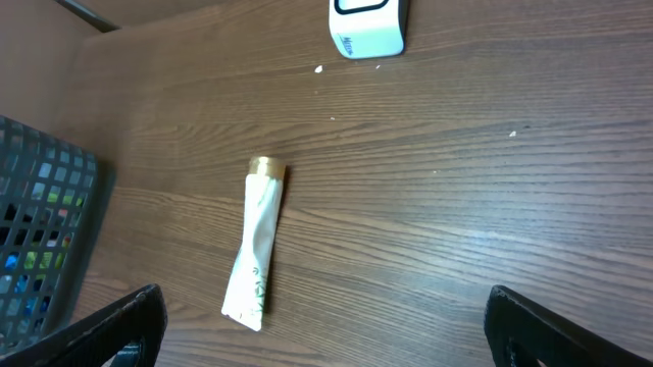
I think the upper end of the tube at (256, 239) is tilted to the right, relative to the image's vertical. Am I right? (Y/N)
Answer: Y
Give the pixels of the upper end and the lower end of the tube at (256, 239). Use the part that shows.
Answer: (271, 157) and (239, 329)
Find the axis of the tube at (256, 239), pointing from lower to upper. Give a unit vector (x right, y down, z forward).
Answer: [0.16, -0.98, 0.11]
